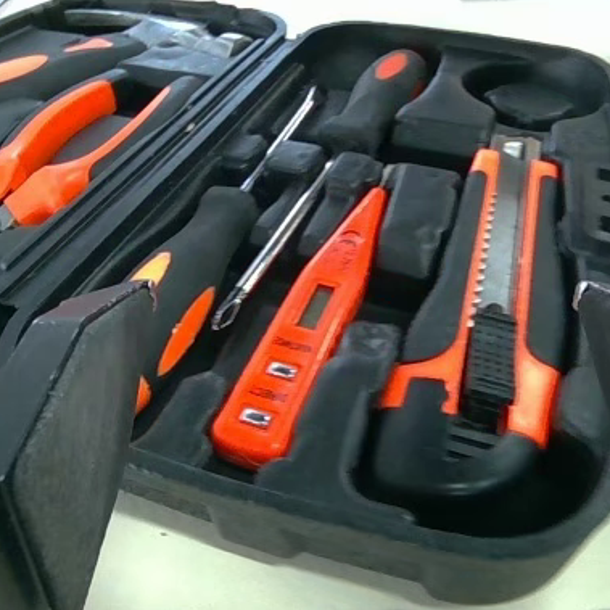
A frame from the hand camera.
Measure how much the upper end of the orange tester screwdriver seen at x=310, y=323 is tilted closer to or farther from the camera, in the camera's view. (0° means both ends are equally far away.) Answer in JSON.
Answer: {"direction": "farther", "degrees": 45}
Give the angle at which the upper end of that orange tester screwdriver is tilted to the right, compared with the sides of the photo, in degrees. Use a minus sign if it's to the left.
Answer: 29
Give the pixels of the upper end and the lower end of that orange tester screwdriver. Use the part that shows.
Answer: x=384, y=188 and x=233, y=463
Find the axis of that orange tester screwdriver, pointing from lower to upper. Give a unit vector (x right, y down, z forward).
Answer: (0.37, -0.63, 0.68)
